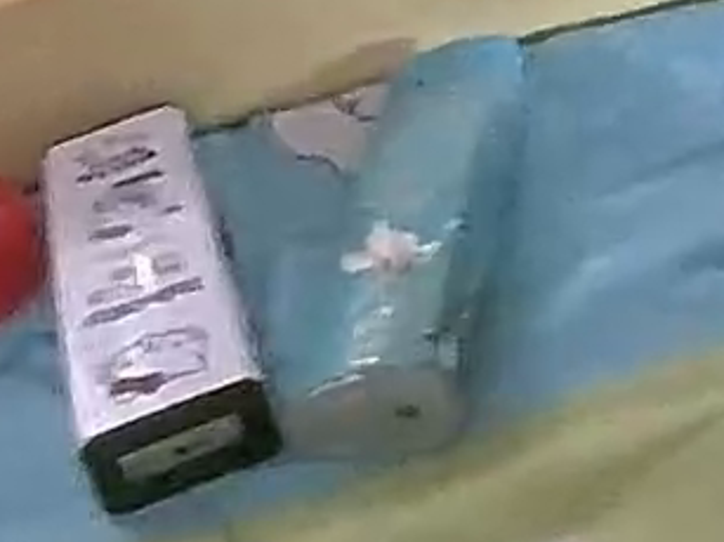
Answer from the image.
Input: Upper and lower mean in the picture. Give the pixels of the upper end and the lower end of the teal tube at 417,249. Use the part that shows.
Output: 474,28 and 369,471
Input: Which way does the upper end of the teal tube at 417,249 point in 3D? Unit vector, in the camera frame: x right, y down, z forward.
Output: x=0.17, y=-0.61, z=0.77
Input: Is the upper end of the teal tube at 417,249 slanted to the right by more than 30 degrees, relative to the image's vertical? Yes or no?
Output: no
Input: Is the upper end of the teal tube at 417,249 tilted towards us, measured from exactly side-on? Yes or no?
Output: no
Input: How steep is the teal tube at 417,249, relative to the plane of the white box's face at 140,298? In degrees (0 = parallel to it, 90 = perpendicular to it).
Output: 1 degree
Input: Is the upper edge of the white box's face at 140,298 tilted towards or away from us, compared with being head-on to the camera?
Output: away from us
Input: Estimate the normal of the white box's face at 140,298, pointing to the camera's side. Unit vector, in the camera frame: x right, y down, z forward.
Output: x=-0.22, y=-0.79, z=-0.57
